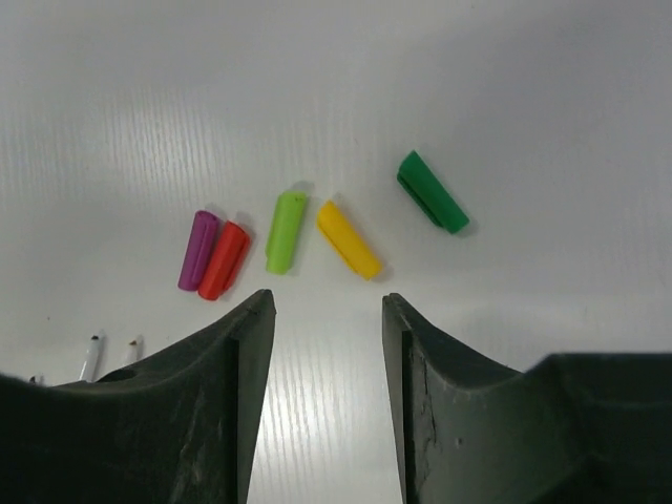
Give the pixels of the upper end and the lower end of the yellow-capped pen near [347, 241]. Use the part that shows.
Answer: [319, 207] and [374, 275]
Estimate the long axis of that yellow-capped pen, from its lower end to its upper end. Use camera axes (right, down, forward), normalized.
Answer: (-0.63, -0.78, 0.05)
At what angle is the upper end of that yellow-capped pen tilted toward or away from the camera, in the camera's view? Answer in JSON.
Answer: {"direction": "away", "degrees": 3}
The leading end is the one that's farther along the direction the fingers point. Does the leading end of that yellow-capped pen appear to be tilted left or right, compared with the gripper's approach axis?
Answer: left
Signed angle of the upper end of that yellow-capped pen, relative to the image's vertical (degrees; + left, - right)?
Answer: 39
